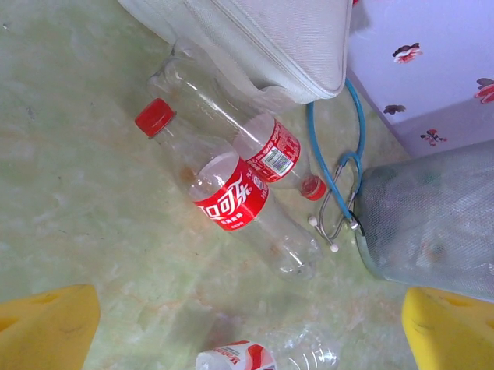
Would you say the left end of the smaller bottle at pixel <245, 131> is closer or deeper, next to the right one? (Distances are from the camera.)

Closer.

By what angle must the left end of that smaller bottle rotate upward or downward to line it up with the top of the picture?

Turn it down by 40°.

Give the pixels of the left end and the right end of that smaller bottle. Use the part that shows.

<162, 61> and <323, 196>

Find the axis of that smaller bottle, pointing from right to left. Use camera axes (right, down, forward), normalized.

(-0.71, -0.51, -0.49)

